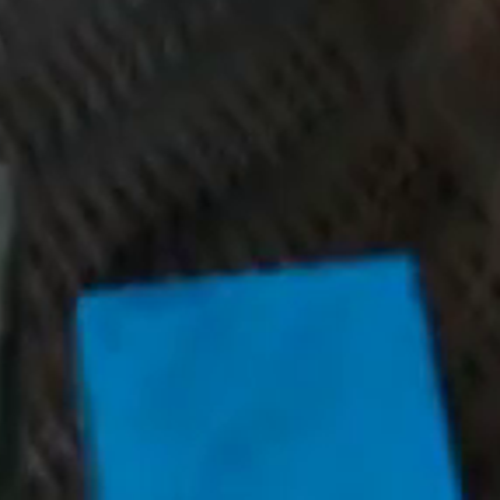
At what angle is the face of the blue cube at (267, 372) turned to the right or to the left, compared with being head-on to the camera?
Right by 7°.
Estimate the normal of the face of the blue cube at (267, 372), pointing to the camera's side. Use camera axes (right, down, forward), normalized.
(0.11, -0.15, -0.98)
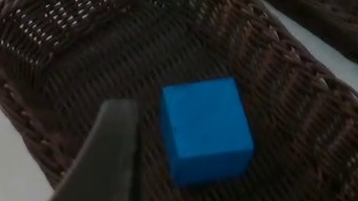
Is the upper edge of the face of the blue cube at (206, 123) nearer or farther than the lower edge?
Farther.
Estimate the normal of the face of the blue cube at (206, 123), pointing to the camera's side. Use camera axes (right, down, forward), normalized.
(0.10, -0.41, -0.91)
